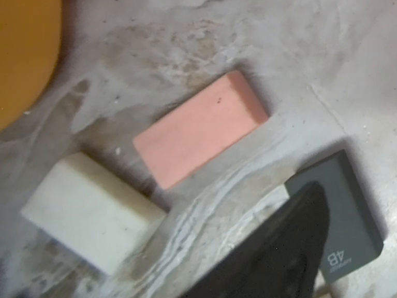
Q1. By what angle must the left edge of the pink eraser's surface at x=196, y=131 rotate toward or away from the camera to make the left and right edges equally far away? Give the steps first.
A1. Normal (right, down, forward): (-0.55, 0.28, -0.79)
Result: Turn it 35° toward the camera

